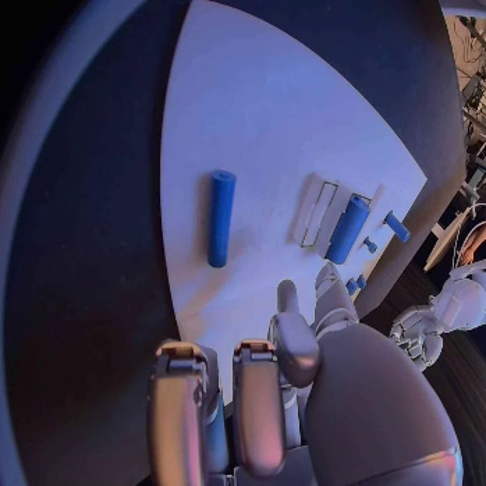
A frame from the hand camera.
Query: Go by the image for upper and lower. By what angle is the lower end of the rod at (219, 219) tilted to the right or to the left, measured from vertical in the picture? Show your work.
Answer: Ends: lower (217, 266); upper (225, 171)
Result: left by 5°
